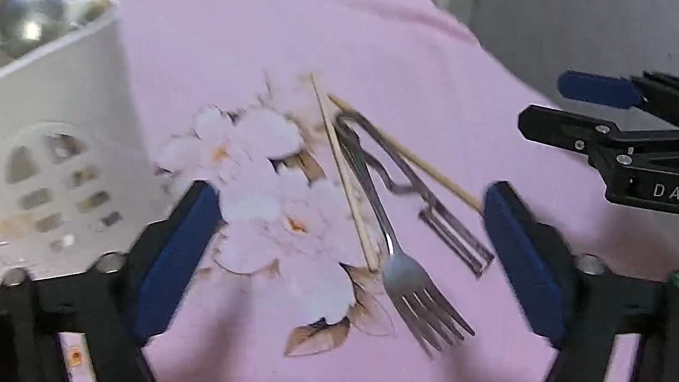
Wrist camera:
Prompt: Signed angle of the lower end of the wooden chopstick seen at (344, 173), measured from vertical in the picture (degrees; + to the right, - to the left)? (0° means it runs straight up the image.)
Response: 17

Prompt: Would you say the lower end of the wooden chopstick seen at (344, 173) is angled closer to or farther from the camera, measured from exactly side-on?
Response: closer

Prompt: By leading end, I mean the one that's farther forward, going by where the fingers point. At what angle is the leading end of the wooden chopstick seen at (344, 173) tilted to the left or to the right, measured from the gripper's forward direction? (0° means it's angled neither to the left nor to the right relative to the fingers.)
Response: 13° left

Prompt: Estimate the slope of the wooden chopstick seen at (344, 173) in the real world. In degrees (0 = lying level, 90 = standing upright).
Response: 1°

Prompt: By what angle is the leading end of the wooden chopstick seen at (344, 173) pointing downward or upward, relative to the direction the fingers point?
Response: 19° up

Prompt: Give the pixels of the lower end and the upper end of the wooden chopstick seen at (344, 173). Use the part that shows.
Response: (375, 271) and (314, 73)

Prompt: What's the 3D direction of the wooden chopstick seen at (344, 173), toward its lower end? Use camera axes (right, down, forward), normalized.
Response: (0.21, 0.76, -0.61)

